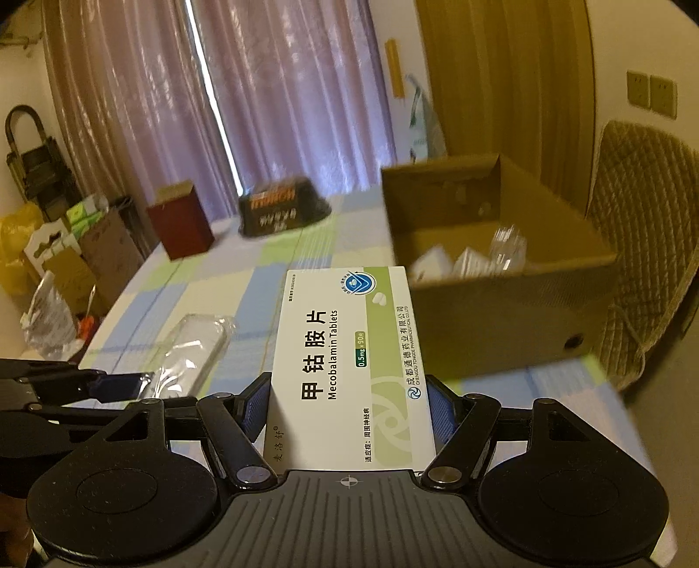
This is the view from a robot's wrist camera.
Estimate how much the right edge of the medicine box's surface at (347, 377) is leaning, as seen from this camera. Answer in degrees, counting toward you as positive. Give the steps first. Normal (right, down, forward): [-0.04, -0.70, -0.71]
Result: 3
